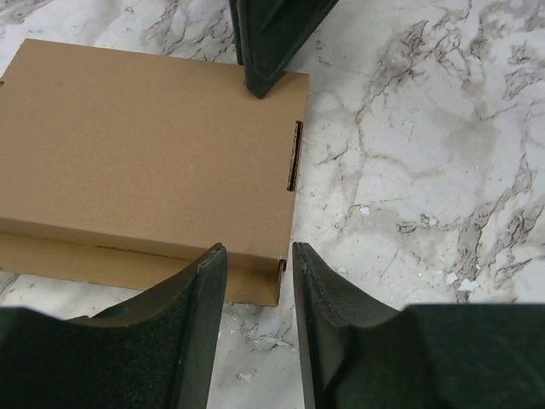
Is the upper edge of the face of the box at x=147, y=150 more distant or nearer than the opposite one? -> more distant
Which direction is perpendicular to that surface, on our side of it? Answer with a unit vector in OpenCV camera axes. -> [0.03, -0.40, -0.92]
